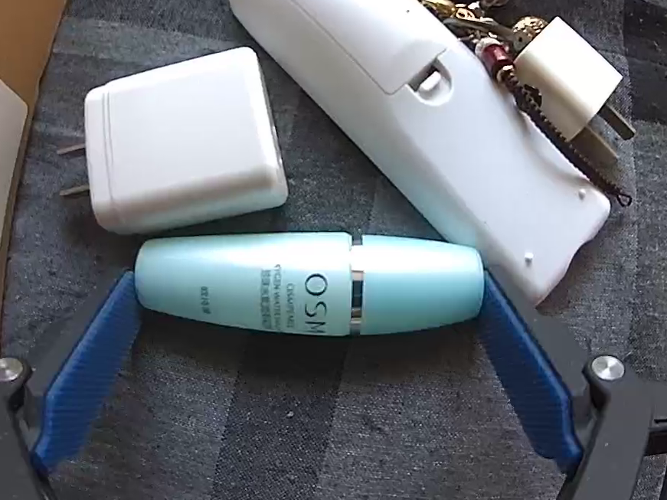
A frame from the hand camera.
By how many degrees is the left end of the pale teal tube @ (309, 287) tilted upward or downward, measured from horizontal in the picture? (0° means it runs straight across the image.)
up by 2°
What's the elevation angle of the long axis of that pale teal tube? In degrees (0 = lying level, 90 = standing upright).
1°
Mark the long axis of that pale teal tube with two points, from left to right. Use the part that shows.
(134, 274) and (484, 286)
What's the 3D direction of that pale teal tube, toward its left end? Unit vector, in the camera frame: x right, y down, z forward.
x=-1.00, y=-0.03, z=-0.01
